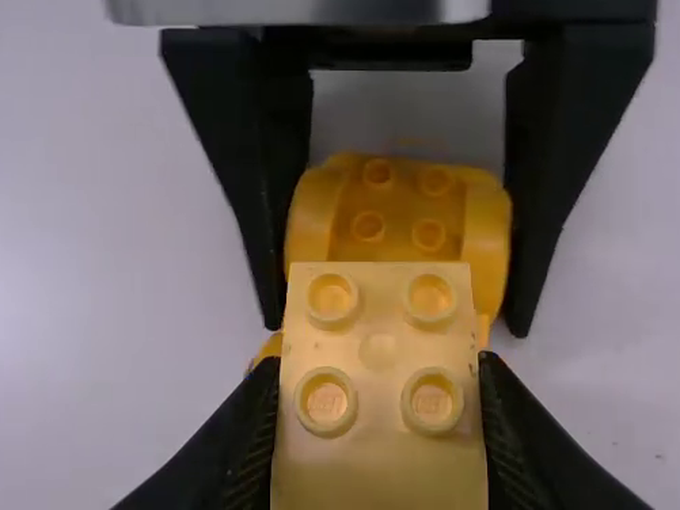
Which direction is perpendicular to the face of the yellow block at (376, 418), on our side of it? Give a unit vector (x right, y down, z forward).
x=-0.09, y=-0.34, z=-0.94
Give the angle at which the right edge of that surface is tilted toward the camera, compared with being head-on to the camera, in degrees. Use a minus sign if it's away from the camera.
1
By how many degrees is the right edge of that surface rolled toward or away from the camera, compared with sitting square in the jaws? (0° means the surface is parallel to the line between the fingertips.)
1° toward.
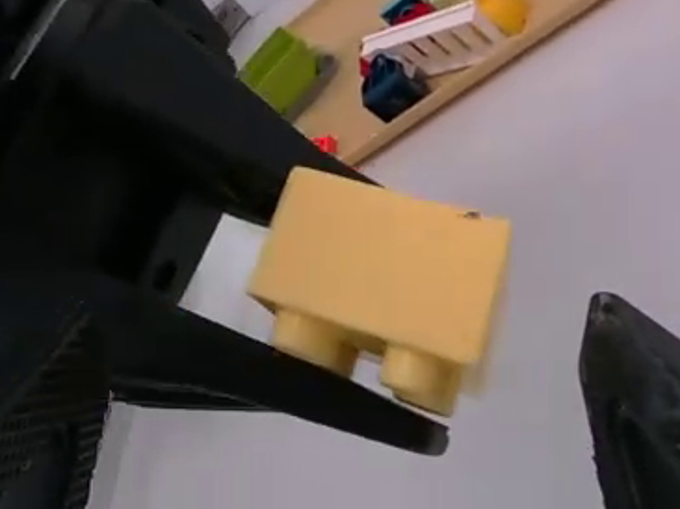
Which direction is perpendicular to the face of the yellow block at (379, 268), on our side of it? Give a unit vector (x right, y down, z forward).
x=-0.15, y=-0.23, z=-0.96
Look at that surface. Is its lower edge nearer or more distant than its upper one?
Nearer.
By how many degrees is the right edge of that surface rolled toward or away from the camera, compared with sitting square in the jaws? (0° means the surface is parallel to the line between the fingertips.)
8° toward.
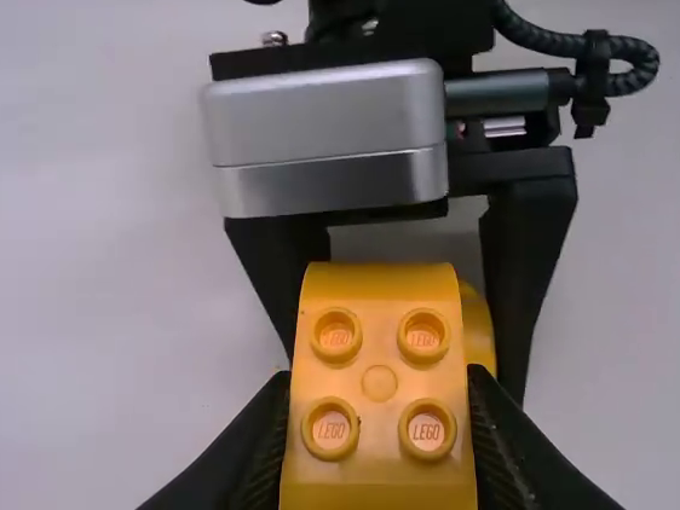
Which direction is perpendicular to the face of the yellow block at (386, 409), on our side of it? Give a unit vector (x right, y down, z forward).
x=-0.11, y=-0.50, z=-0.86
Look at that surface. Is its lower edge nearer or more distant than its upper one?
Nearer.
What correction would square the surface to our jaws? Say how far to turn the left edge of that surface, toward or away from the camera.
Turn it 2° toward the camera.
